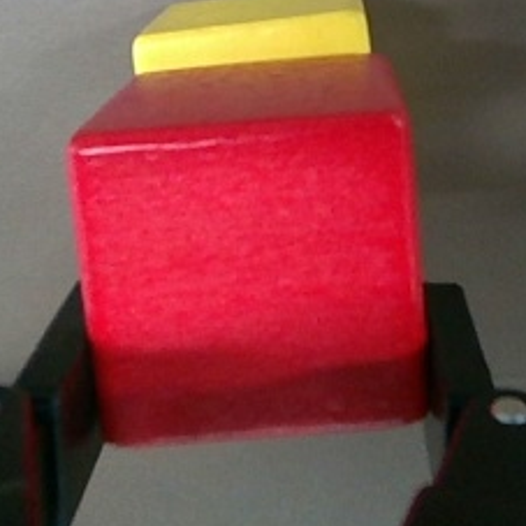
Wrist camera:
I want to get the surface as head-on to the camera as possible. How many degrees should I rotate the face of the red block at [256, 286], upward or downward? turn it 23° up
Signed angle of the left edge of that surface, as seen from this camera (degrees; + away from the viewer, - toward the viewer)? 5
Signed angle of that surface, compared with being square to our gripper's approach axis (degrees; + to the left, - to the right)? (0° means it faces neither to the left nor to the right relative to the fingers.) 0
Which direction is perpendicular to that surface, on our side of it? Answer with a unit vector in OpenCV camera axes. (-0.07, 0.37, -0.93)
